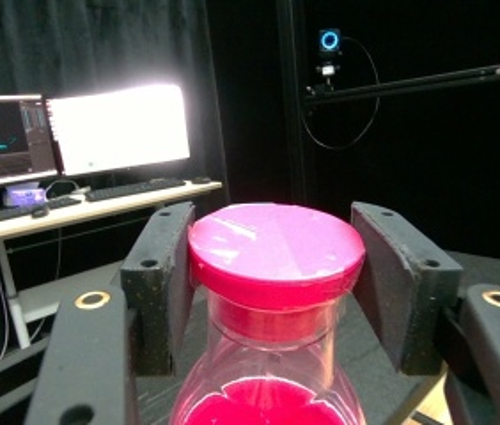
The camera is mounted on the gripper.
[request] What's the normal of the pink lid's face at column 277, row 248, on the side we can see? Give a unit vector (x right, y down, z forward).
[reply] x=0.02, y=-0.93, z=-0.37
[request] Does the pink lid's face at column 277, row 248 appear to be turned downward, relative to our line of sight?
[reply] No
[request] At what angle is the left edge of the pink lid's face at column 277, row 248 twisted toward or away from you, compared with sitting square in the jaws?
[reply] 0°
